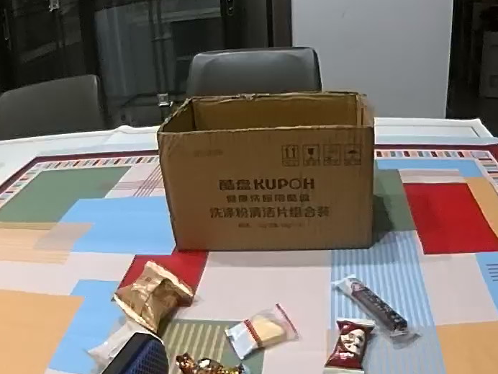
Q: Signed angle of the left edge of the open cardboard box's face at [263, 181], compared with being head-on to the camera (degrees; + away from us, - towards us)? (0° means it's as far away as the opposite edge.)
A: 8
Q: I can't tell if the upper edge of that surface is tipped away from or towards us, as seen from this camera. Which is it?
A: Towards
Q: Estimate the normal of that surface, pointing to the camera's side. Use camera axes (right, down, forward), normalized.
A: [-0.15, 0.46, -0.88]
